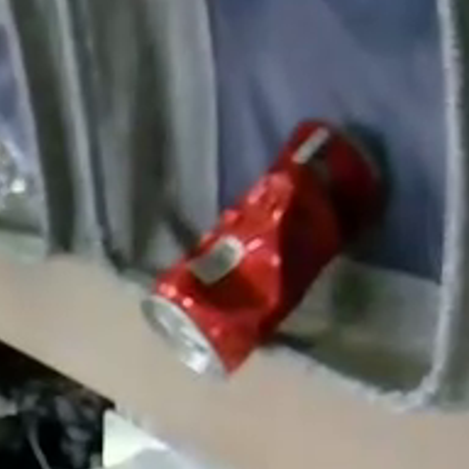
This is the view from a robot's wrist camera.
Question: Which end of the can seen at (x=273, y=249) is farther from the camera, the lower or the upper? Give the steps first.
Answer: Ends: lower (x=179, y=355); upper (x=363, y=143)
Axis, upper to lower (right, down, forward): (-0.63, 0.68, -0.38)
Result: Upper

